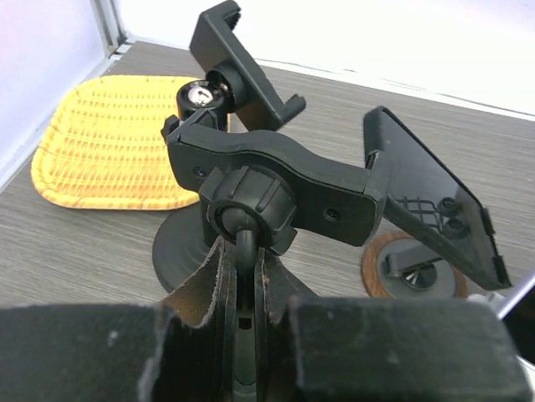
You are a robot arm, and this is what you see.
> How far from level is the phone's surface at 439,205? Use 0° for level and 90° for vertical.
38°
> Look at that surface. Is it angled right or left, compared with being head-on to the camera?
right
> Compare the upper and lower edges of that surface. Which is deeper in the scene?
upper
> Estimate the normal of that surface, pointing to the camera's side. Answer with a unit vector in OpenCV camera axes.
(0.66, -0.35, -0.67)
